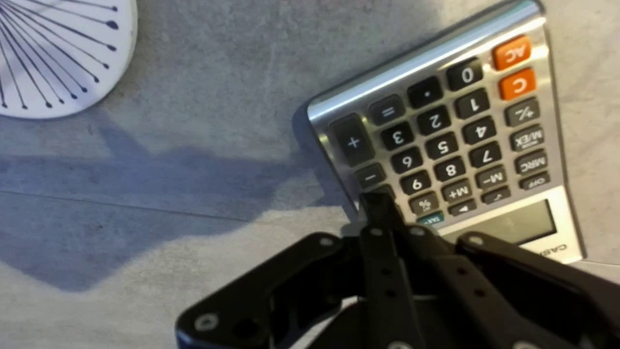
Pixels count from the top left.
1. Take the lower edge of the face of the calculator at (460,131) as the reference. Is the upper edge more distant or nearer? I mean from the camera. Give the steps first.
Normal (right, down, forward): [0.02, 0.52, -0.86]
Result: Nearer.
